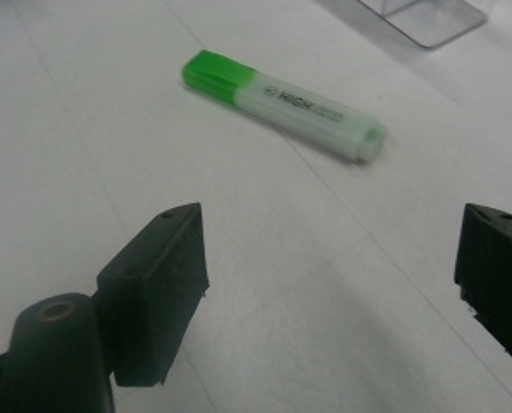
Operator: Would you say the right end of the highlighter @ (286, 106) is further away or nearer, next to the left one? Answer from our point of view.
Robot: Nearer
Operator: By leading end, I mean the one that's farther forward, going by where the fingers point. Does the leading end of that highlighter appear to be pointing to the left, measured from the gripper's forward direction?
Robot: Yes
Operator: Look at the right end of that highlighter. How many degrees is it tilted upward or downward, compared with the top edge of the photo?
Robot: 23° down
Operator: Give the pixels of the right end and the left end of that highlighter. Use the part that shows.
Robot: (381, 146) and (184, 64)
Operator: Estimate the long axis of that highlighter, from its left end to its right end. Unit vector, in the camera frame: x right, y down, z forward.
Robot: (0.82, 0.43, -0.38)
